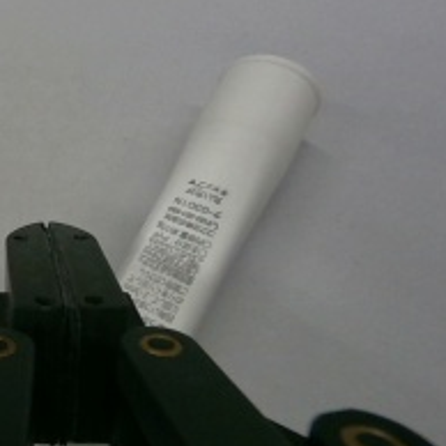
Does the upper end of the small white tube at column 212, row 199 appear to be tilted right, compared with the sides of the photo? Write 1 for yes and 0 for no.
1
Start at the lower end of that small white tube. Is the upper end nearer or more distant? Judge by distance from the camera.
More distant.
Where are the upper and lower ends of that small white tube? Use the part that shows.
column 286, row 60 and column 146, row 322
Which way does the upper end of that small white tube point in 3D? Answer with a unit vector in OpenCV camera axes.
(0.39, -0.81, 0.44)
